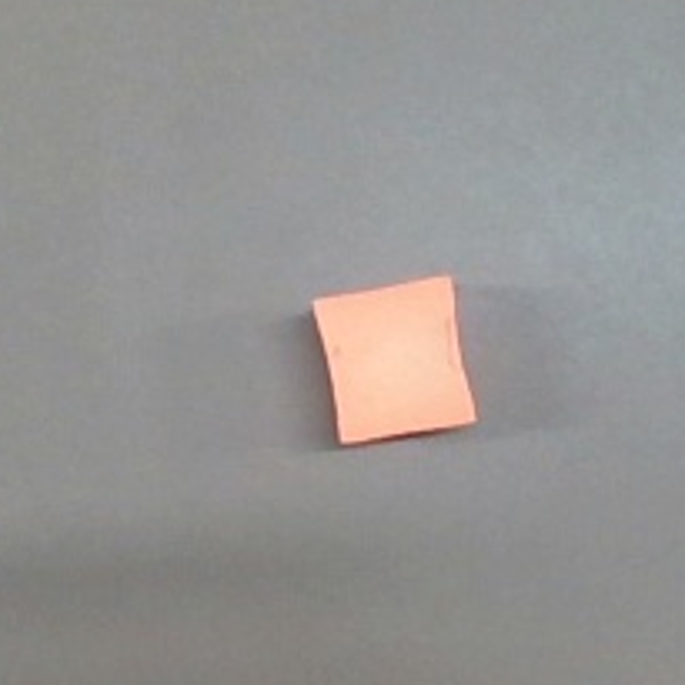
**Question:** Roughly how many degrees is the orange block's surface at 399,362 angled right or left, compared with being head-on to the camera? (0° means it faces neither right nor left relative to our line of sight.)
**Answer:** Left by 4 degrees.

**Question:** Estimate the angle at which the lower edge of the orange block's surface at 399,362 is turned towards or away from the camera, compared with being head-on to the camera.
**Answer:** Towards by 1 degree.

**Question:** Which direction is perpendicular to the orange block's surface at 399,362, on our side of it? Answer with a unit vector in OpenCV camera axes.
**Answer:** (-0.10, -0.03, -0.99)

